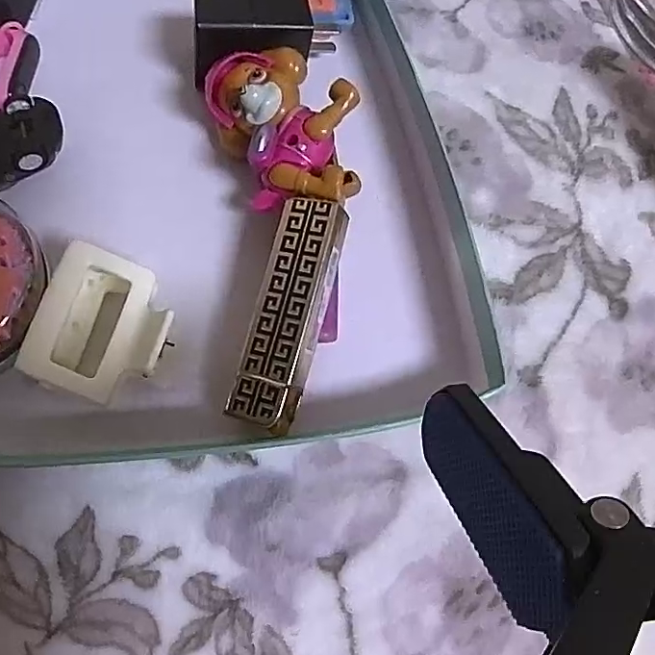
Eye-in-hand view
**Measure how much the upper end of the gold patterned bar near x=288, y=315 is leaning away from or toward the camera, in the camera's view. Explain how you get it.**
Ends: upper x=319, y=198; lower x=254, y=430
Axis, lower to upper (right, down, forward): x=0.25, y=-0.96, z=0.11
Result: away by 7 degrees

